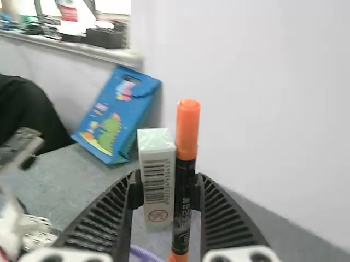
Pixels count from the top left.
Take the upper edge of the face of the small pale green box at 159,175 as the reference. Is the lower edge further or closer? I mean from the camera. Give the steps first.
Normal (right, down, forward): (0.14, 0.47, -0.87)
Result: further
